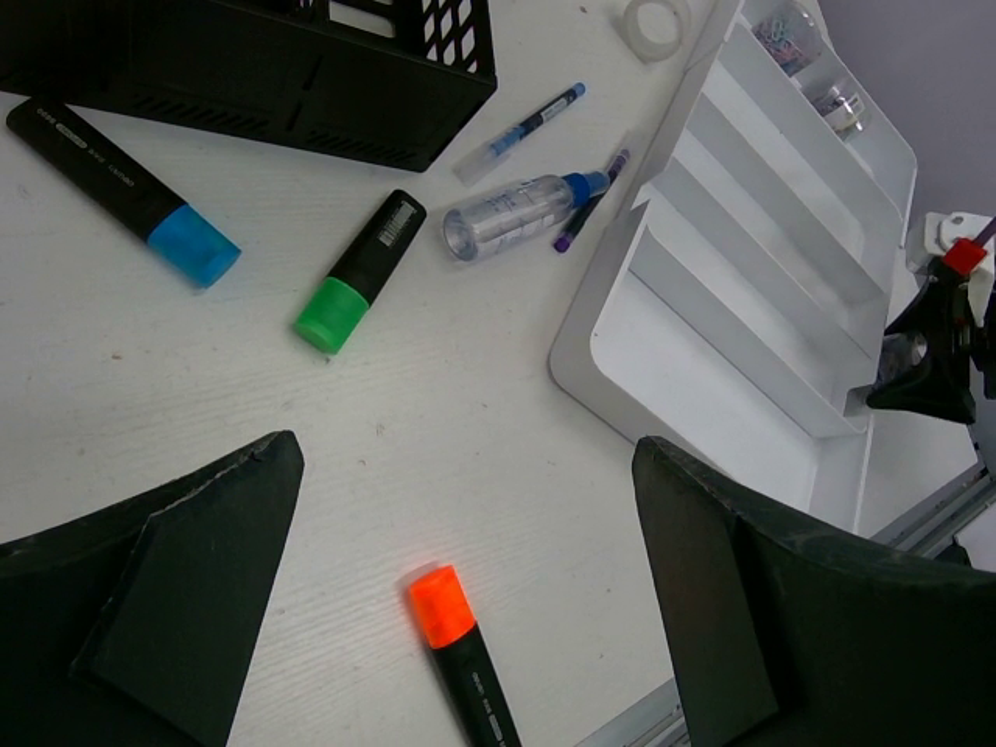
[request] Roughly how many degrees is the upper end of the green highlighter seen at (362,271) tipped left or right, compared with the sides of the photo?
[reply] 34° right
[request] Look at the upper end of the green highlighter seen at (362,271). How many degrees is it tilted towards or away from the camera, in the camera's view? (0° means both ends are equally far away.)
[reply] 31° away from the camera
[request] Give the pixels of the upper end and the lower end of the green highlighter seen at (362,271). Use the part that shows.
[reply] (413,197) and (312,346)
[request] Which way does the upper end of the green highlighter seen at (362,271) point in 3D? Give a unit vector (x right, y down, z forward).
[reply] [0.38, -0.79, 0.48]
